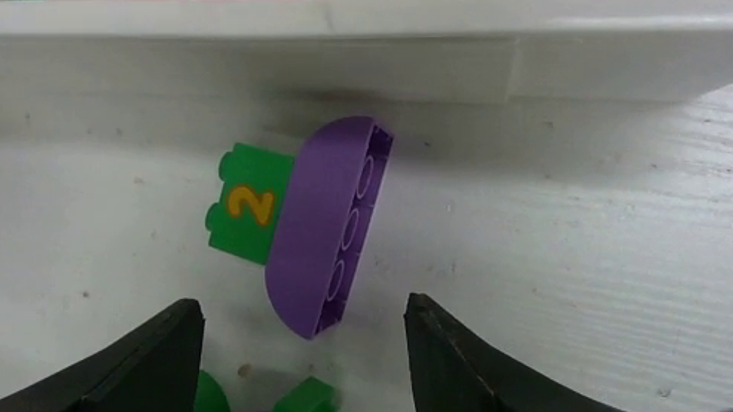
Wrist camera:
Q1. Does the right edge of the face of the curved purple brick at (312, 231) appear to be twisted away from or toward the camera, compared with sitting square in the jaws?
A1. Toward the camera.

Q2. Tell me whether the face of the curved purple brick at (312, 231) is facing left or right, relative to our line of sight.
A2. Left.

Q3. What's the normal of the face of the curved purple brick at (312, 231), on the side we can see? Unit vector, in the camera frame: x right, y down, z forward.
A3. (-0.20, -0.01, -0.98)

